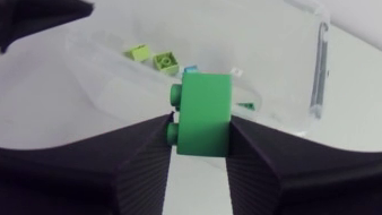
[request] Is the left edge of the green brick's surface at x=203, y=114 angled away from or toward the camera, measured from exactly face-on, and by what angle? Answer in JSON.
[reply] {"direction": "away", "degrees": 1}
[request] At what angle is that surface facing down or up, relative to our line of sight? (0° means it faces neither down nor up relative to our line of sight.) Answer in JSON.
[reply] {"direction": "up", "degrees": 3}
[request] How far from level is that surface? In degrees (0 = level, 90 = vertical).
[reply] 27 degrees
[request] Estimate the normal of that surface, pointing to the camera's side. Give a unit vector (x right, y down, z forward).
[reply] x=-0.06, y=-0.08, z=-0.99
